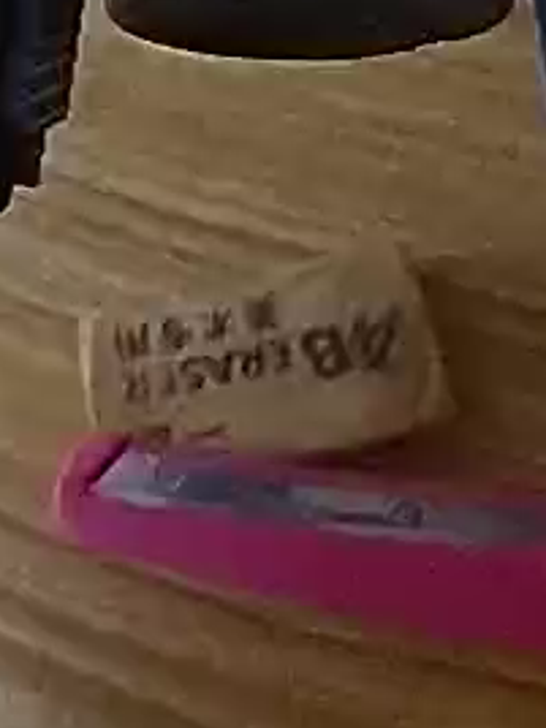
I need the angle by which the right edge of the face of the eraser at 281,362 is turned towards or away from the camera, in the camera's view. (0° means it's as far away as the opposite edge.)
towards by 10°

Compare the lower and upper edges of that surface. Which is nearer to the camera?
lower

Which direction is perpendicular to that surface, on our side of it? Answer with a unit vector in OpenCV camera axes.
[-0.18, -0.16, -0.97]

